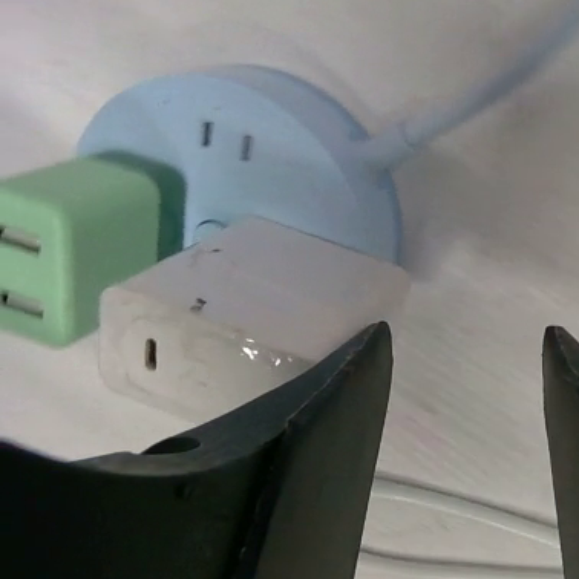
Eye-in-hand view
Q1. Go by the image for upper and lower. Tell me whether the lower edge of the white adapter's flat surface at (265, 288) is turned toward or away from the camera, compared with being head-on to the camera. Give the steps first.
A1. Normal (right, down, forward): [0.13, -0.82, -0.56]
Result: Toward

